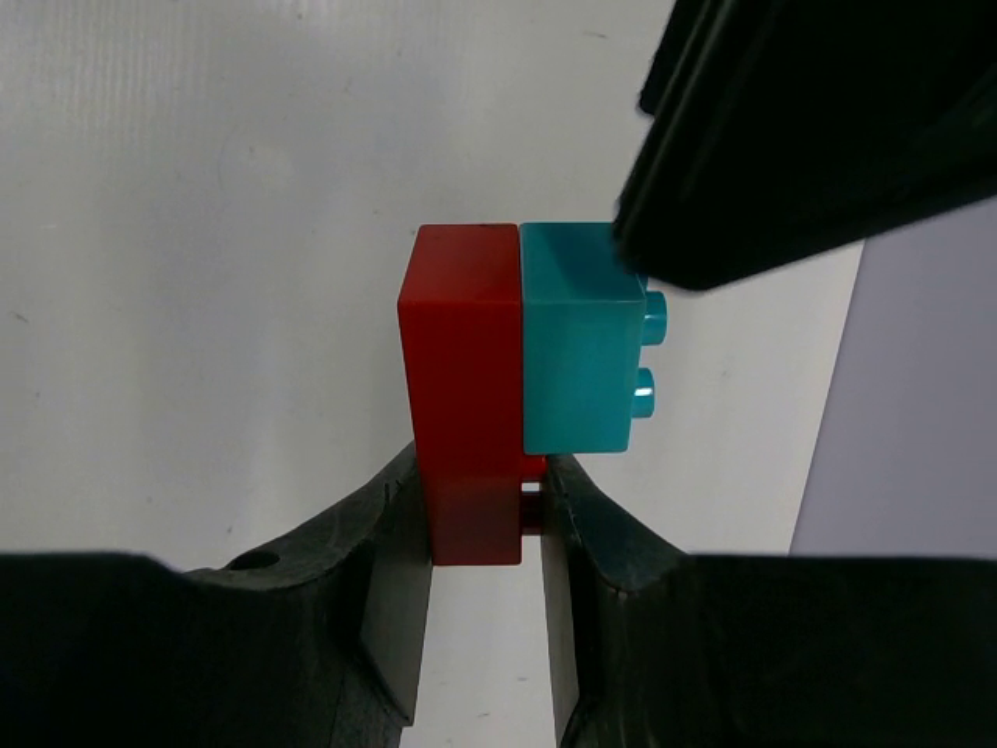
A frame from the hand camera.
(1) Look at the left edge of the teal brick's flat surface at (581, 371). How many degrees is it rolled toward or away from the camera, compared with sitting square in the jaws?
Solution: Toward the camera by 3°.
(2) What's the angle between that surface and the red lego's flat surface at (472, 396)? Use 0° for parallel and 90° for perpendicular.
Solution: 3°.
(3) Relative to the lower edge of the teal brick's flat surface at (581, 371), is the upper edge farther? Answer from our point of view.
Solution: Nope.
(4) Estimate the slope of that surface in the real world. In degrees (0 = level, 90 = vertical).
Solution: 32°.
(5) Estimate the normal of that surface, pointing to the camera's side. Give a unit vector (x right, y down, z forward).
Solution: (0.03, 0.56, -0.83)
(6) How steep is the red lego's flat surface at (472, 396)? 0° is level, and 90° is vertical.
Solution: 35°.
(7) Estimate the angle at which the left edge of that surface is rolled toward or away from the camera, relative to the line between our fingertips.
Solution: Toward the camera by 1°.
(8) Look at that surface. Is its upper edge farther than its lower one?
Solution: Nope.
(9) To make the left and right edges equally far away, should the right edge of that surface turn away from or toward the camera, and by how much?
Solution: Turn it away from the camera by 3°.
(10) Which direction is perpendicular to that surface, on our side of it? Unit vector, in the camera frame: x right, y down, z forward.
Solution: (-0.01, 0.59, -0.81)
